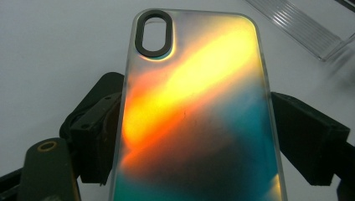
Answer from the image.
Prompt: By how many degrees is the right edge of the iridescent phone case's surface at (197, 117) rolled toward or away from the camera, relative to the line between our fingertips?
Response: Away from the camera by 1°

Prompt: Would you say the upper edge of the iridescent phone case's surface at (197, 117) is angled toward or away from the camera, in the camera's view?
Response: Away from the camera

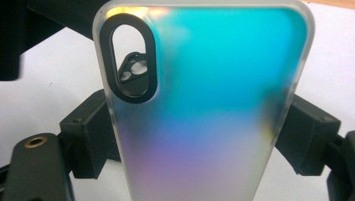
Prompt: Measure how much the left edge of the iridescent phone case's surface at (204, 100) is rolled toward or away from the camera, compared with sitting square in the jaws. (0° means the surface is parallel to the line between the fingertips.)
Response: Away from the camera by 1°

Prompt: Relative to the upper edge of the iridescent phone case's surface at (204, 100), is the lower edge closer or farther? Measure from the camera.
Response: Farther

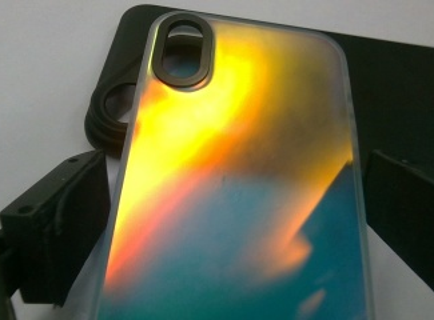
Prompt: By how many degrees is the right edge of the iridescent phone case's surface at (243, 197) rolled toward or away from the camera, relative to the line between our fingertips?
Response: Away from the camera by 6°

